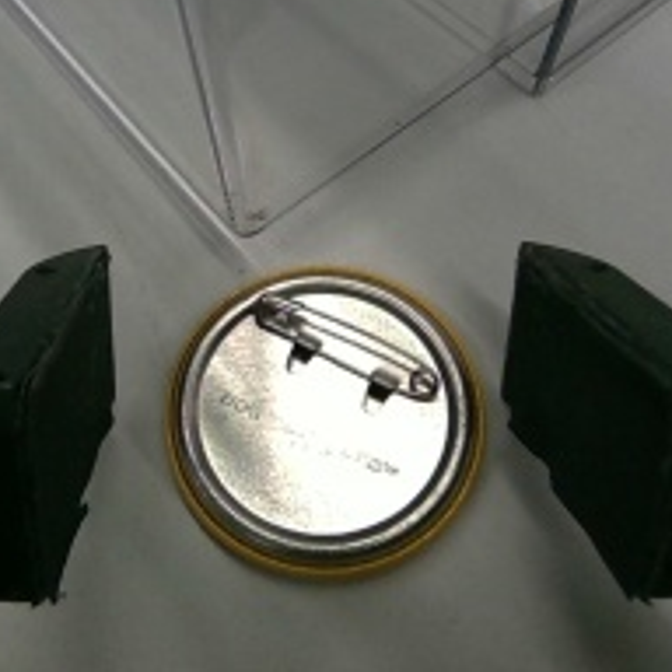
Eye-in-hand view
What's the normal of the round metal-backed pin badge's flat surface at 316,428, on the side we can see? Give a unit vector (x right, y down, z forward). (-0.02, -0.38, -0.93)
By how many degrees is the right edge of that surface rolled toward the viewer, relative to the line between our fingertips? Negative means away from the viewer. 7
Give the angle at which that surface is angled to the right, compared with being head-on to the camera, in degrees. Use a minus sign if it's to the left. -2
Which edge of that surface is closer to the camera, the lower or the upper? The lower edge
